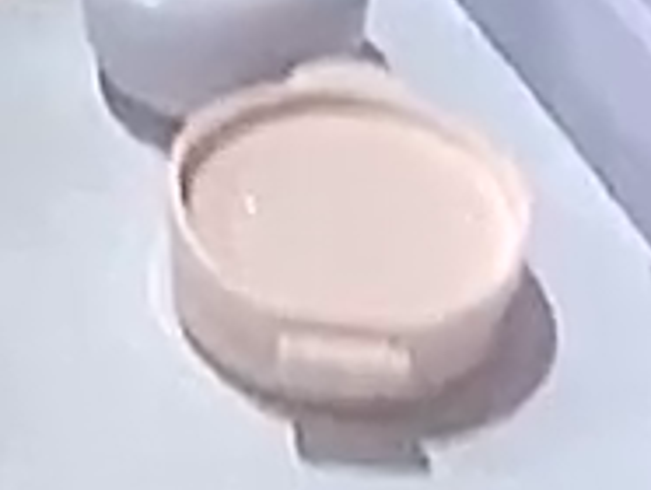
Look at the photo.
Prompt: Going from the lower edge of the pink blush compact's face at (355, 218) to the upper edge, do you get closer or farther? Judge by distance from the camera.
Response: Farther.

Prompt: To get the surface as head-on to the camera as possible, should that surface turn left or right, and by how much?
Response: Turn it 6° left.

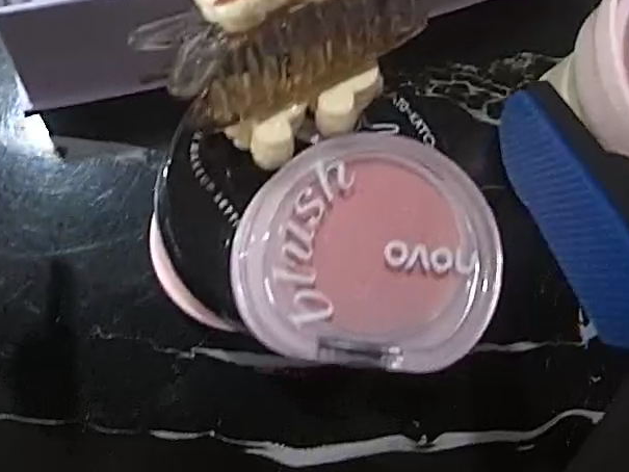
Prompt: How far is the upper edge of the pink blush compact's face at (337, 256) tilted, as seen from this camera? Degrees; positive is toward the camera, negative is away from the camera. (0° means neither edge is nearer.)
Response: -6

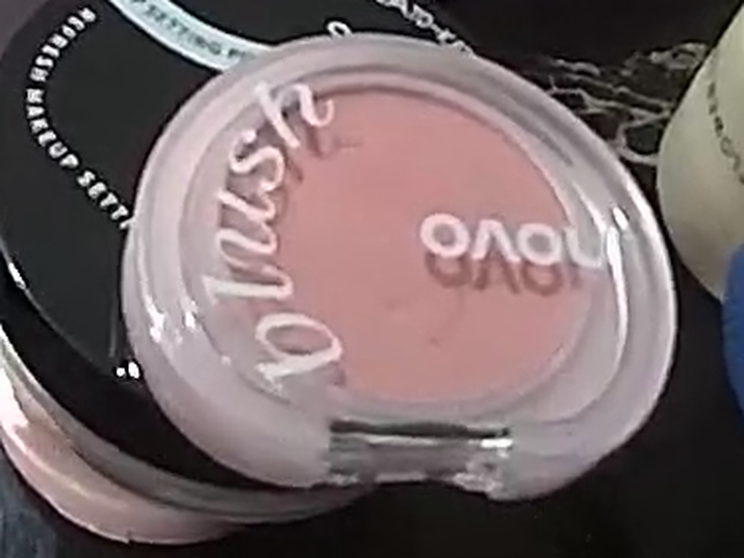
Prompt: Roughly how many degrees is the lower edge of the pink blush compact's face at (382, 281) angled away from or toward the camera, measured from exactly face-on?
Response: 25° toward.

